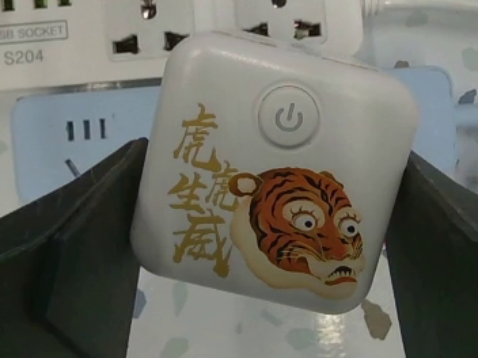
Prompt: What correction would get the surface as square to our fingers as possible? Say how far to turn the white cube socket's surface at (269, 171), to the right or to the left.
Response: turn it right by 1 degree

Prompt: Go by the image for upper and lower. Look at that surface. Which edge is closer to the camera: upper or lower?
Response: upper

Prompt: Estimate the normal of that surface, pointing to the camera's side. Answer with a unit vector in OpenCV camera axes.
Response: [-0.07, 0.29, -0.95]

